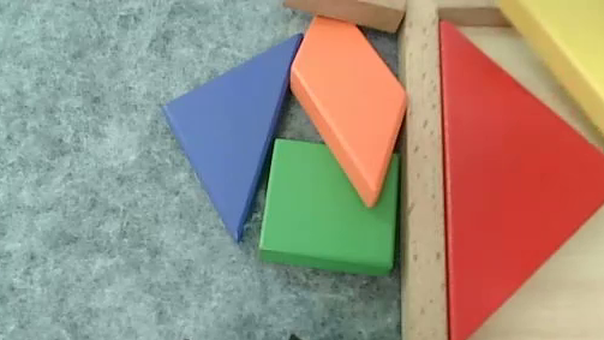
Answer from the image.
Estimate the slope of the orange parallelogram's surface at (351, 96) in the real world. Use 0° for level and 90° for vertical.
8°
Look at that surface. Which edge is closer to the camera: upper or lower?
lower
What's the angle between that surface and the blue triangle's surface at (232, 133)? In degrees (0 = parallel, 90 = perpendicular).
8°
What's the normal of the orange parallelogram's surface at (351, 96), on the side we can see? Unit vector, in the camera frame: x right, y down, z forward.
(0.02, -0.52, -0.85)
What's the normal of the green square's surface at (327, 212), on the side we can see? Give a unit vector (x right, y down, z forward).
(0.10, -0.46, -0.88)
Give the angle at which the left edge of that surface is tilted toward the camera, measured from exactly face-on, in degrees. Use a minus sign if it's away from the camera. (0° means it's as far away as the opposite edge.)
9
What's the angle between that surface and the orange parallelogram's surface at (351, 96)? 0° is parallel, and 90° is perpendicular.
6°
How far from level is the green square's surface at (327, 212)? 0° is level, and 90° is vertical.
5°
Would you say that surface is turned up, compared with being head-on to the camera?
yes
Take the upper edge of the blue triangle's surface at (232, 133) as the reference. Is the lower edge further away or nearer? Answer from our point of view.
nearer
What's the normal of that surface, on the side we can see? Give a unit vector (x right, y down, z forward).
(0.06, -0.40, -0.92)
